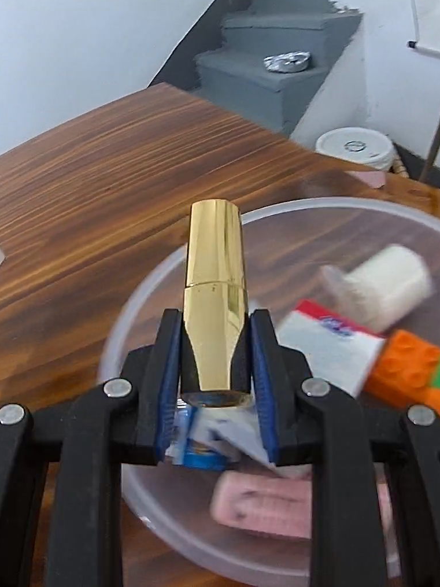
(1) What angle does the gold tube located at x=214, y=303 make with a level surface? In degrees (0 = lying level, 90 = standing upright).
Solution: 13°
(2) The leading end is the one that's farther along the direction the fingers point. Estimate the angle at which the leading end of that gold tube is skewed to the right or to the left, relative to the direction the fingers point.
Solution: 0°
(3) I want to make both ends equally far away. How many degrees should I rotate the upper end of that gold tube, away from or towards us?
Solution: turn it towards us by 29°
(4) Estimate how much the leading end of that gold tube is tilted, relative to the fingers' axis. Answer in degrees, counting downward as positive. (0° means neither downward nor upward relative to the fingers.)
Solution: -37
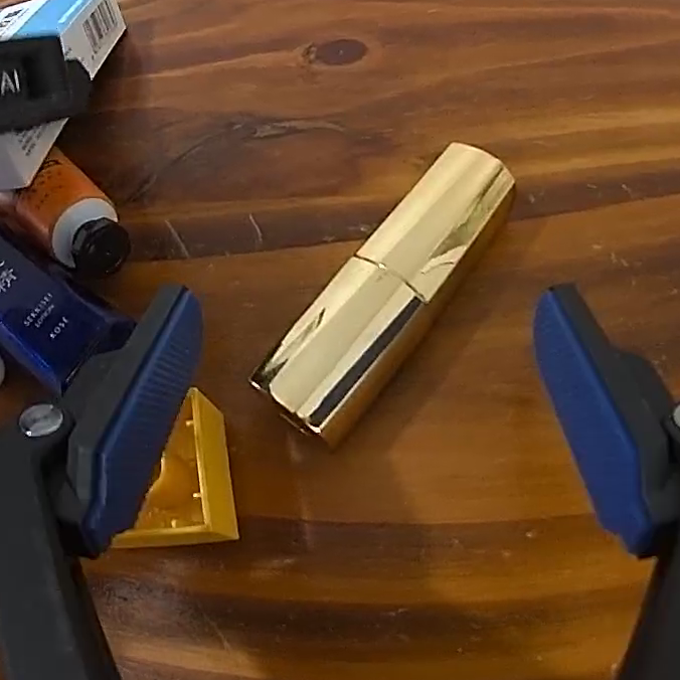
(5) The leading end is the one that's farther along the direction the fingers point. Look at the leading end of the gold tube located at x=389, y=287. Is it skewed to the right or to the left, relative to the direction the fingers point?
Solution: right
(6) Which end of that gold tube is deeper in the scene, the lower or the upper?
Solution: upper
